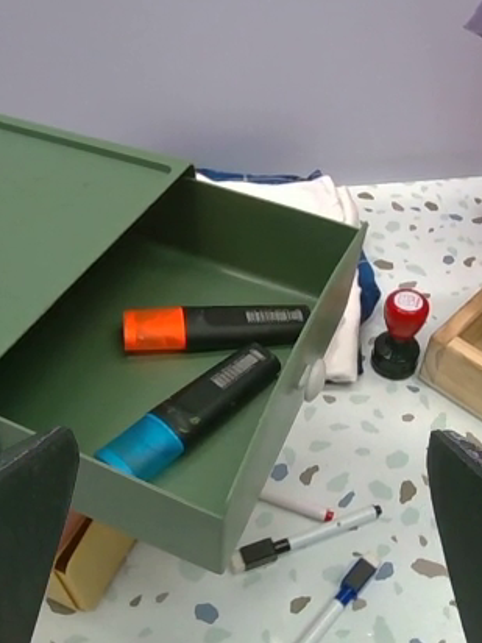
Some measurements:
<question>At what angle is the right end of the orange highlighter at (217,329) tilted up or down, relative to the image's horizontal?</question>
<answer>3 degrees up</answer>
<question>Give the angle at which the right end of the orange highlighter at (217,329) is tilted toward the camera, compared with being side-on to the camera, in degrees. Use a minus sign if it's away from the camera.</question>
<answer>-8</answer>
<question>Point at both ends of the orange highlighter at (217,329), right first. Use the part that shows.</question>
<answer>(310,324) and (123,333)</answer>
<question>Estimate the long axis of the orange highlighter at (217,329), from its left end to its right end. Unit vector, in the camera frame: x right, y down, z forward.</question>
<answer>[0.98, -0.05, 0.17]</answer>
